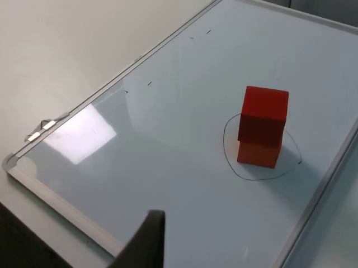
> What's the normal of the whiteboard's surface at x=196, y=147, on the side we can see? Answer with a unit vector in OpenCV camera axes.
(-0.06, -0.67, -0.74)
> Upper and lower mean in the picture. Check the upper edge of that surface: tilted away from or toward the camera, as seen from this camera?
away
